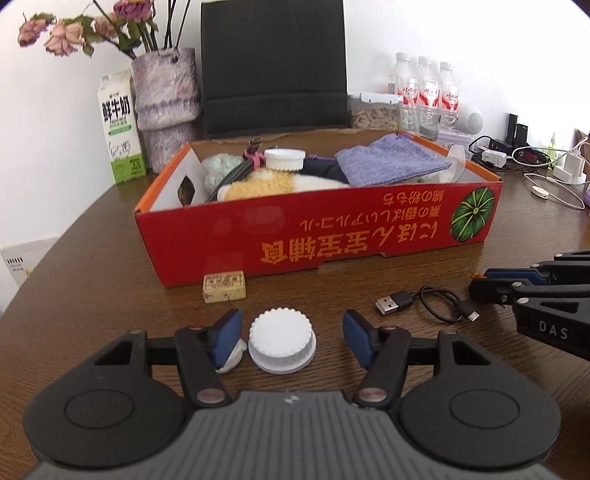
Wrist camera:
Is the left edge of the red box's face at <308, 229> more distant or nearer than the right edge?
nearer

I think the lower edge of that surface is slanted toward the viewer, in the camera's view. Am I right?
no

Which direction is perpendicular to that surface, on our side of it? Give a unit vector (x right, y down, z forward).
(0.18, 0.58, -0.80)

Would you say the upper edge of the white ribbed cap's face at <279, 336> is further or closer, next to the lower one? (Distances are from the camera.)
further

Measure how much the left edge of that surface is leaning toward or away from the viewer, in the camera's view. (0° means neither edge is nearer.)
6° away from the viewer

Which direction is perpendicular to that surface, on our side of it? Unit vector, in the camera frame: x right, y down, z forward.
(-0.04, -0.82, -0.57)

